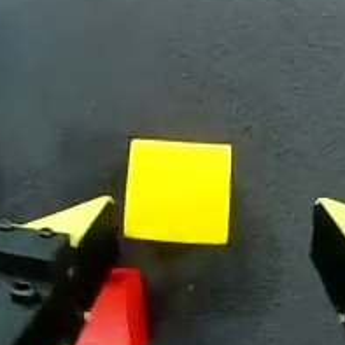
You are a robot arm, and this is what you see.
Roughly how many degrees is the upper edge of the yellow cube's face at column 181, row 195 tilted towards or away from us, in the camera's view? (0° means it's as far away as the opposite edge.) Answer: 1 deg away.
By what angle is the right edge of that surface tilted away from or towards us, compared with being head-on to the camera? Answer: 3 deg towards.
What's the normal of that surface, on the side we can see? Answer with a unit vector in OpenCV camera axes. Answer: (-0.08, -0.08, -0.99)
